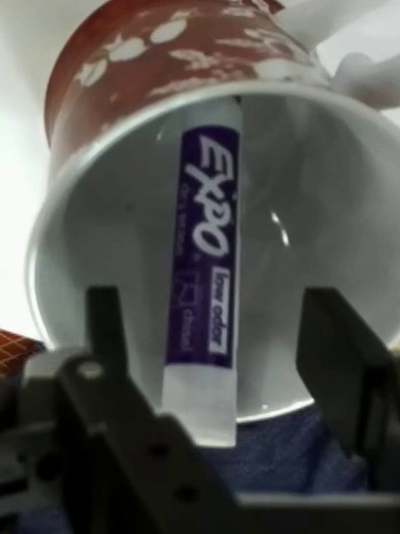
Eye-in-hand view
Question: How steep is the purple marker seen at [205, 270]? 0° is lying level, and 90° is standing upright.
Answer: 48 degrees

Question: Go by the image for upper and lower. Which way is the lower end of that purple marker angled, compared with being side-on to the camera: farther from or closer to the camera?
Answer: Closer

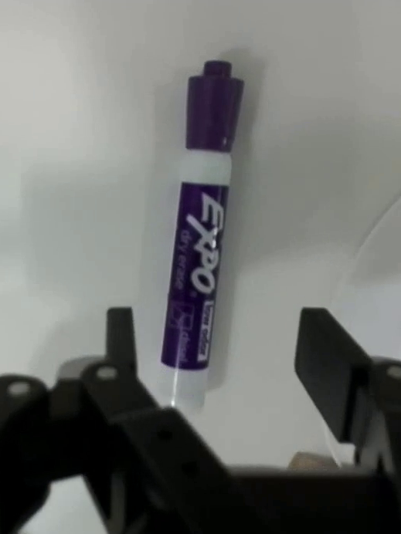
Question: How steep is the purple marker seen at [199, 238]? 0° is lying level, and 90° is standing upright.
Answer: 0 degrees

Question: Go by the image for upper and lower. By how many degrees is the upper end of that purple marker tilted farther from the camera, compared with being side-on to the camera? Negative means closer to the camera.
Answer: -8

